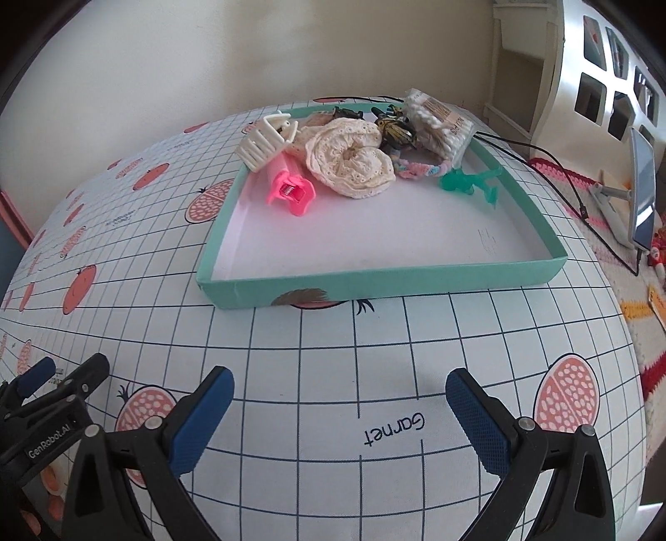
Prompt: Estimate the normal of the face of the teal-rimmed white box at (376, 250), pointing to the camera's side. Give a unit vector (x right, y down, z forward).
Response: x=-0.08, y=-0.60, z=-0.80

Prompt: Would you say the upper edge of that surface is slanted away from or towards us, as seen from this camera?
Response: away

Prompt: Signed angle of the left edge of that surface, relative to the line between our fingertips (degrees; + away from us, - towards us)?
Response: 4

